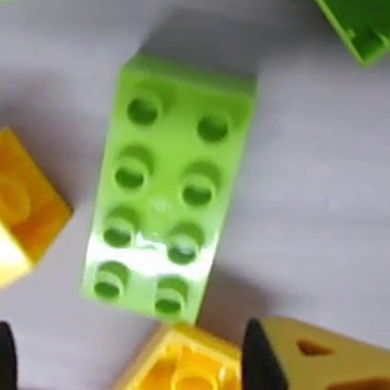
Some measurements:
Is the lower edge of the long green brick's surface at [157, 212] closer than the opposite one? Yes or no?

no

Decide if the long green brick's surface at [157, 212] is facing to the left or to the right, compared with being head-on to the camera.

left

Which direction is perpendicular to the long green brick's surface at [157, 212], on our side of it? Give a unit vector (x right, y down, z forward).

x=-0.10, y=0.37, z=-0.92

